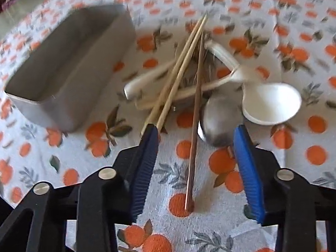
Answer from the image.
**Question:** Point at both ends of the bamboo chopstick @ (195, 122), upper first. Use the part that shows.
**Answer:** (203, 32) and (187, 212)

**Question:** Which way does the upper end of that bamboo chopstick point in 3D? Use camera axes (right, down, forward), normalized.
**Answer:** [0.14, -0.88, 0.45]

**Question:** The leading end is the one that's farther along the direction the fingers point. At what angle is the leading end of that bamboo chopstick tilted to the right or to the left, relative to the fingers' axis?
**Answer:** 5 deg right.

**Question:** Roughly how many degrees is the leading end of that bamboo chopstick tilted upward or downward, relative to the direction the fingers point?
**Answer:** 34 deg up.

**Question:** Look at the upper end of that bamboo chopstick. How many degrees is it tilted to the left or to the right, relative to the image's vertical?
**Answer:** 5 deg right.

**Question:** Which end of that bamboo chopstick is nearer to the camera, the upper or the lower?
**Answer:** Lower.

